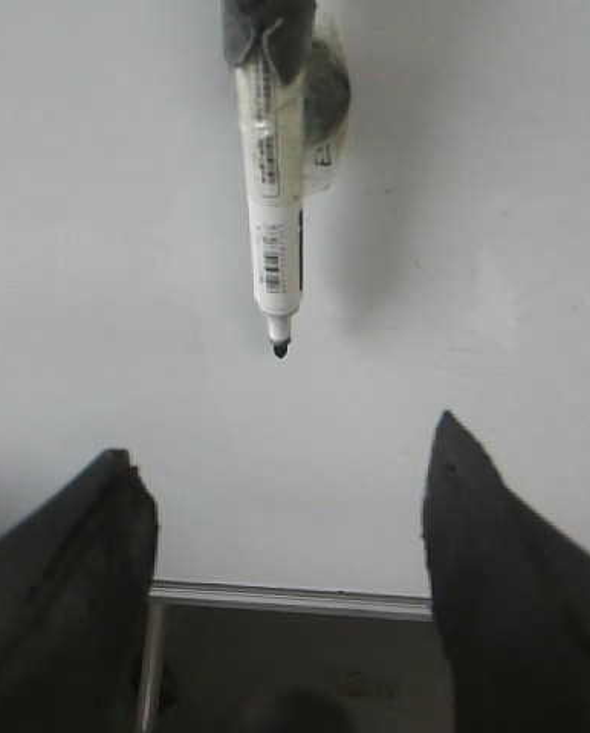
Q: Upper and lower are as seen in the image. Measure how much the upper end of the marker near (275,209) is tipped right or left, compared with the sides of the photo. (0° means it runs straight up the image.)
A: Left by 2 degrees.
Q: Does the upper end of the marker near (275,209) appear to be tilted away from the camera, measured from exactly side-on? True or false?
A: False.
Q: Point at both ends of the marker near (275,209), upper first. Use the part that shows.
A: (270,48) and (280,358)
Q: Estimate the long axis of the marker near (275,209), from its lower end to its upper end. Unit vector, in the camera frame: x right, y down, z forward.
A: [0.00, -0.56, -0.83]
